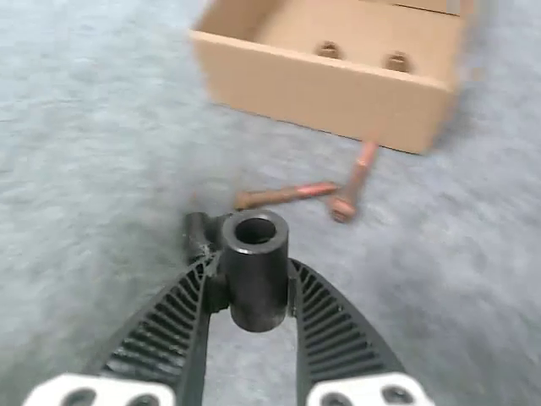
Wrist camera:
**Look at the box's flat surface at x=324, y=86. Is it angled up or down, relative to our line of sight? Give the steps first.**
Normal (right, down, forward): [-0.41, 0.80, -0.44]
Result: down

